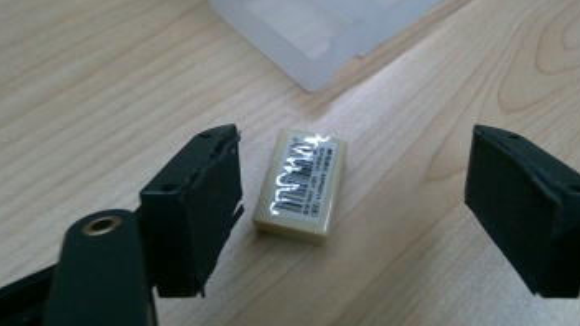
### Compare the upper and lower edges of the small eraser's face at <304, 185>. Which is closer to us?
The lower edge

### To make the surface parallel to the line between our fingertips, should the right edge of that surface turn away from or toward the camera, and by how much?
Turn it away from the camera by 2 degrees

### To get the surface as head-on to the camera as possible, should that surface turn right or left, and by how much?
Turn it right by 5 degrees

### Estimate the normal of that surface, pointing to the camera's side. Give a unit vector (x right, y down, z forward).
x=-0.12, y=-0.40, z=-0.91

